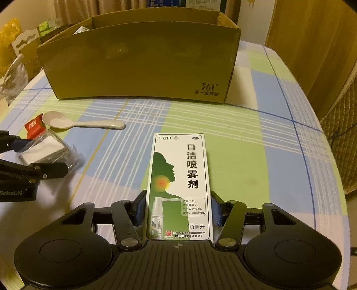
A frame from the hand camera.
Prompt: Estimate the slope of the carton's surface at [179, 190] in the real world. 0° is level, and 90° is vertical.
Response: 2°

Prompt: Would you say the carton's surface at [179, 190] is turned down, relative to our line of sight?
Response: No

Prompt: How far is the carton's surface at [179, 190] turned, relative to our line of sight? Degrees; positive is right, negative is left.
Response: 0

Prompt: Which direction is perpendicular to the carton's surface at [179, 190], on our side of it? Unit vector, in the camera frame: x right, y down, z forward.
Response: [0.00, -0.62, -0.78]

